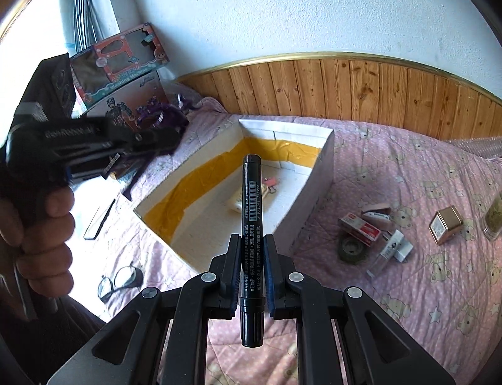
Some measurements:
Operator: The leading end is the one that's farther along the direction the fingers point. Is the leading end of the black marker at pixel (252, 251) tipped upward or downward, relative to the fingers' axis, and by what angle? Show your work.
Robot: Ends: upper (251, 154); lower (252, 347)
Axis, lower to upper (right, down, forward): x=0.00, y=-0.90, z=0.45
Fingers: x=0.00, y=-0.27, z=0.96
Result: 48 degrees up
